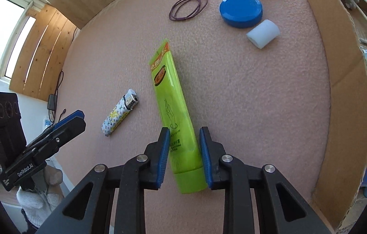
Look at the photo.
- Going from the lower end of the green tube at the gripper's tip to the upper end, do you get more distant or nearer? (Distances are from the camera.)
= More distant
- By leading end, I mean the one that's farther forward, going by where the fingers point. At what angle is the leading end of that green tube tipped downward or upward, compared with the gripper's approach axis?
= Up by 50 degrees
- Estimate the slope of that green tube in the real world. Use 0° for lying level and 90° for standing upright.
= 2 degrees
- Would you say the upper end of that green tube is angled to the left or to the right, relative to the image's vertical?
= Left
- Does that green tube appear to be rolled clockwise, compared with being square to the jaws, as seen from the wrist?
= No
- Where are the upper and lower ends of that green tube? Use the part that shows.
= (x=157, y=41) and (x=195, y=191)
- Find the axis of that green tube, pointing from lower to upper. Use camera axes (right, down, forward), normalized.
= x=-0.25, y=-0.93, z=0.28
